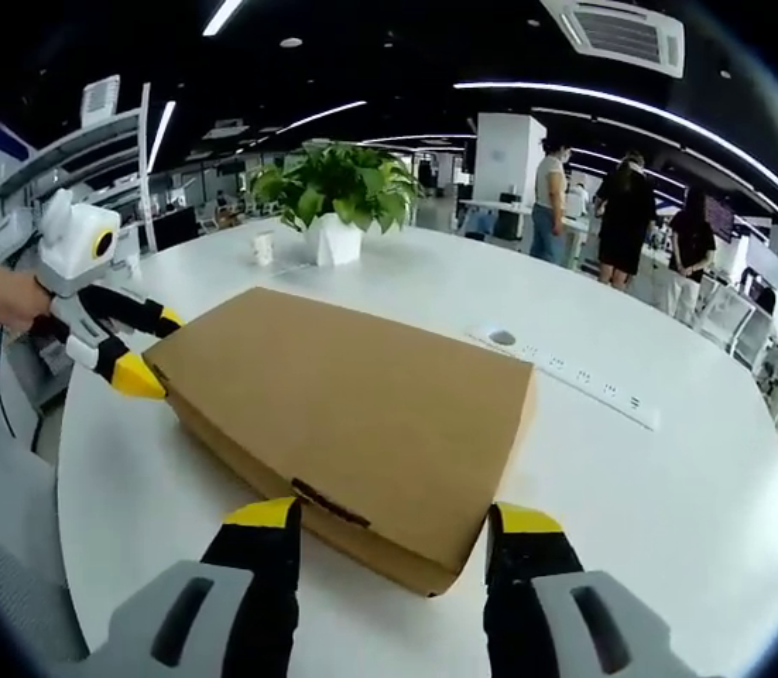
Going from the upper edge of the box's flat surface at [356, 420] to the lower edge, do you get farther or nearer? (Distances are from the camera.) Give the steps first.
Normal (right, down, forward): [-0.01, -0.84, -0.54]
Result: Nearer.
